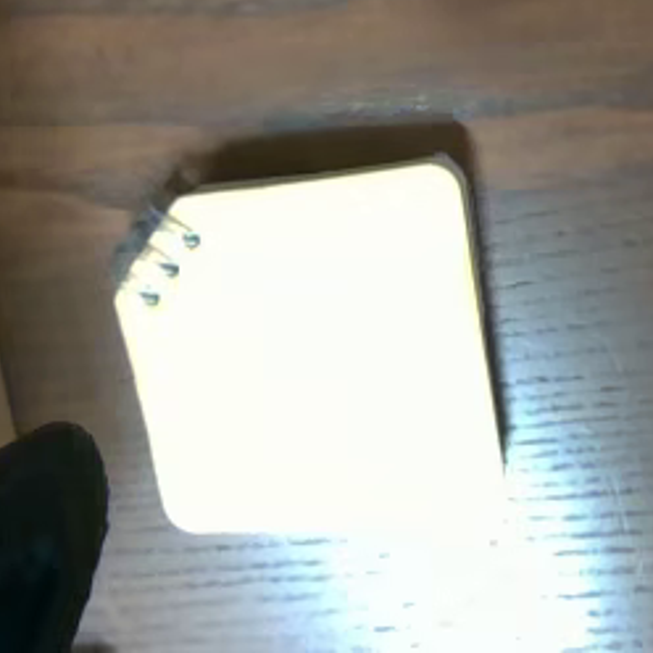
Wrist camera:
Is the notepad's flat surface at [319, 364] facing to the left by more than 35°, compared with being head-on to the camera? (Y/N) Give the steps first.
Normal (right, down, forward): [-0.23, 0.37, -0.90]
Result: N
